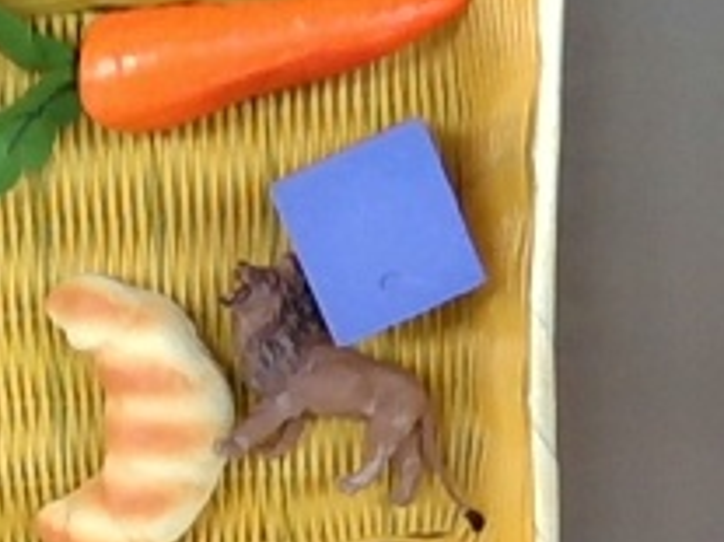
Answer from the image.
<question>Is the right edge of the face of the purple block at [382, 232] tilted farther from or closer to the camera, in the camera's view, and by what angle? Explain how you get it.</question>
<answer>Normal (right, down, forward): (-0.06, 0.08, -1.00)
Result: 3° closer</answer>
